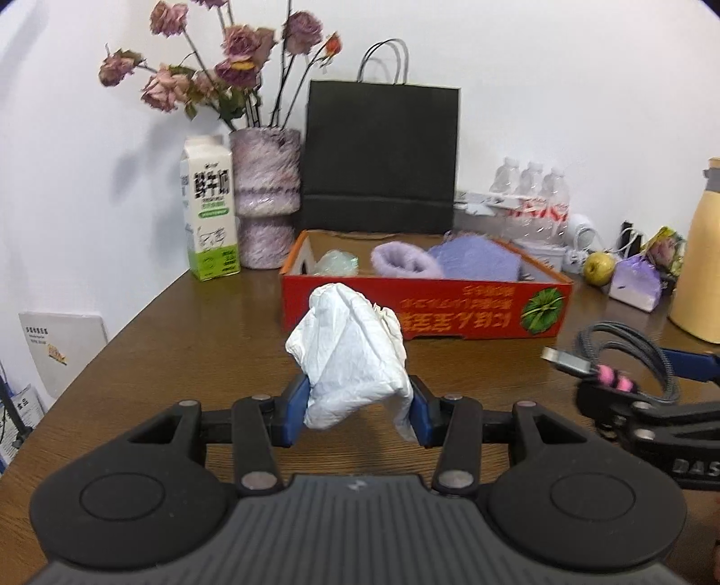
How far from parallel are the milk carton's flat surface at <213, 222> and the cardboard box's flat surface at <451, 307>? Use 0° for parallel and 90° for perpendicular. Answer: 38°.
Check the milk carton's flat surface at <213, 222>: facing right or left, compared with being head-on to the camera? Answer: Right.
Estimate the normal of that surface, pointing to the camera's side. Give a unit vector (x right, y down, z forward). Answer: (0.66, 0.28, -0.70)
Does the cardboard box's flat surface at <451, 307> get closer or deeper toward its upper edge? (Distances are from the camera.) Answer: Closer.
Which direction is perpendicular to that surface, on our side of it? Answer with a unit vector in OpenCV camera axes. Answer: (0.06, 0.41, -0.91)
